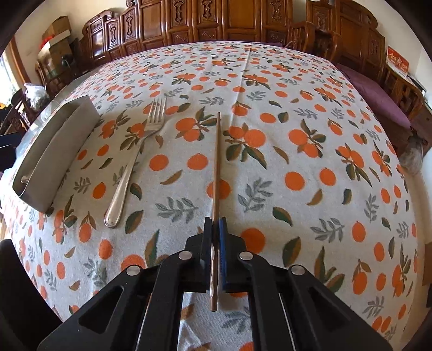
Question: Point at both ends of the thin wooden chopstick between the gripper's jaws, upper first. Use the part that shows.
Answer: x=218, y=112 and x=213, y=311

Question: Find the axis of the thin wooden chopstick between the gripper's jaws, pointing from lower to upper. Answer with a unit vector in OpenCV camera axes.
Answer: (0.02, -0.81, 0.58)

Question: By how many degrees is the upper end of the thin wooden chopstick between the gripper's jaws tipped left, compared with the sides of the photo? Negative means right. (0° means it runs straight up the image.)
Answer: -1

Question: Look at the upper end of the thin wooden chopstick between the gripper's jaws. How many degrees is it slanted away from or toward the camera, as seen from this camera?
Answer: 34° away from the camera.

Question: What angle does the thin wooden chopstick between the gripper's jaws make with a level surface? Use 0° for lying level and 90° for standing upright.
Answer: 3°.

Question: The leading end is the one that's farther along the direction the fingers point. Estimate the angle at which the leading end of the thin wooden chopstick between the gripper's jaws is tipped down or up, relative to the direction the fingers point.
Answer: 42° up.

